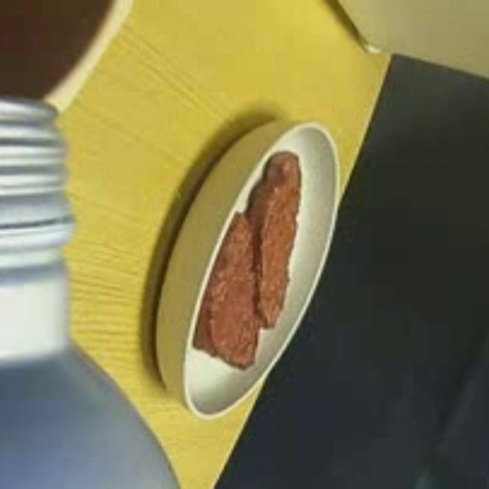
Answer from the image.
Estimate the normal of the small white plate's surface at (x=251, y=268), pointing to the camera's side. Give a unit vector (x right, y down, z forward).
(0.87, 0.29, -0.40)
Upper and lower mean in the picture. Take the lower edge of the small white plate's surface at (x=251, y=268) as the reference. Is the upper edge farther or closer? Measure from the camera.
Closer.
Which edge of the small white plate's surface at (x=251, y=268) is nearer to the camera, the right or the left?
Left.
